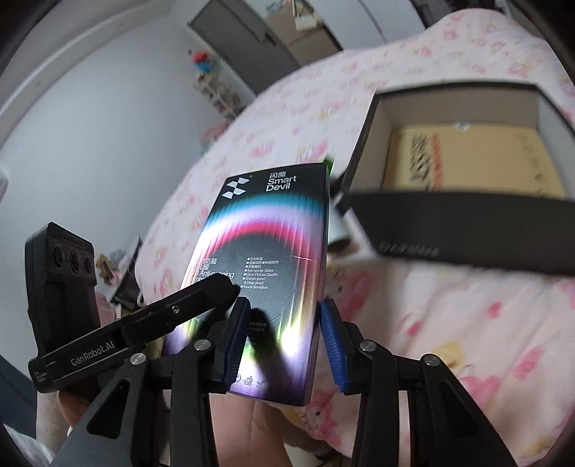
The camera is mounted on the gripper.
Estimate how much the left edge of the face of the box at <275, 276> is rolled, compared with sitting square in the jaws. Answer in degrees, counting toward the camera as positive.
-16
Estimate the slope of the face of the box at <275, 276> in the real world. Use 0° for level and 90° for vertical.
17 deg.
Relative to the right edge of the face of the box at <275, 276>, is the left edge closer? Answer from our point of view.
No.
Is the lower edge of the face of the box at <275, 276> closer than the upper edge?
Yes.
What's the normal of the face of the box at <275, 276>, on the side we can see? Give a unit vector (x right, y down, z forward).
x=-0.27, y=-0.55, z=-0.79
